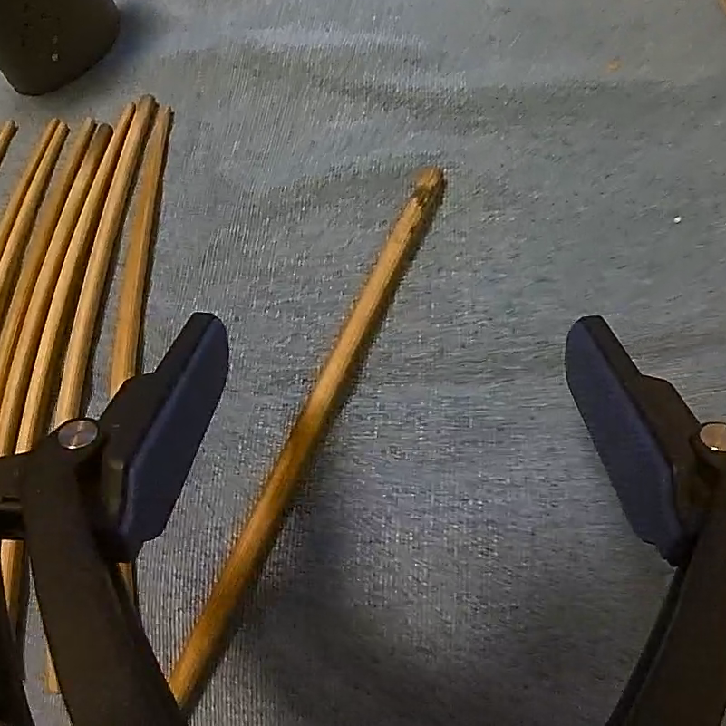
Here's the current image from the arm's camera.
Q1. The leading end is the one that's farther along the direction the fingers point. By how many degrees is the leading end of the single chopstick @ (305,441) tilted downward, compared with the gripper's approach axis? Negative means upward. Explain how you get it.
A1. Ends: upper (436,167); lower (171,702)
Axis, lower to upper (right, down, forward): [0.41, -0.88, 0.23]
Fingers: [0.05, -0.56, 0.82]
Result: -40

